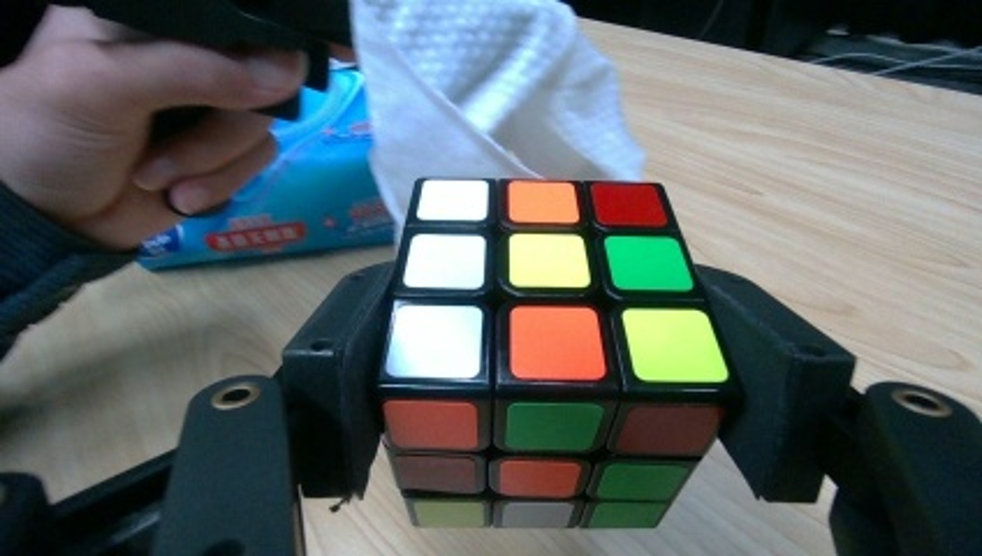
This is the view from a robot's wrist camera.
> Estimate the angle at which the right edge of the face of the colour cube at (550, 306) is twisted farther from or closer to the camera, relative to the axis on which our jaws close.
Farther by 1 degree.
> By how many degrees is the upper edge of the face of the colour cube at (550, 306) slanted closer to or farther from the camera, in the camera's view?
Farther by 39 degrees.
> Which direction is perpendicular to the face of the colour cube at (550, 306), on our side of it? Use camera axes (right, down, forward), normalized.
x=0.02, y=-0.67, z=-0.75
